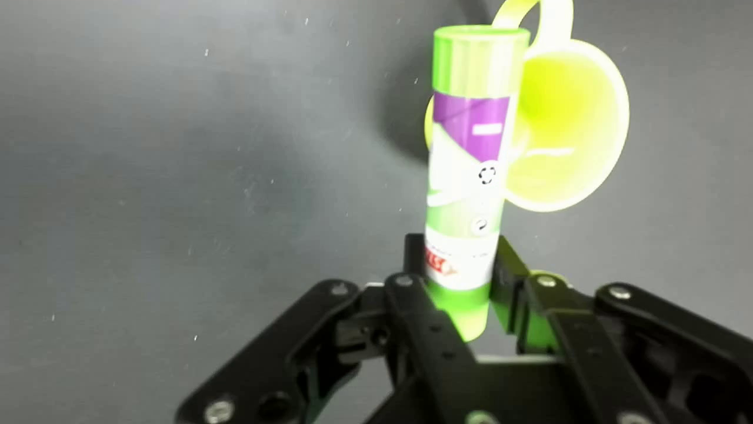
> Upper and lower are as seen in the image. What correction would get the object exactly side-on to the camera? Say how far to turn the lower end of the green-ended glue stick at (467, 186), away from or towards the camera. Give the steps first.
Ends: lower (453, 338); upper (482, 25)
Axis, upper to lower (right, down, forward): [0.00, 0.92, 0.40]
Result: Turn it towards the camera by 22°.
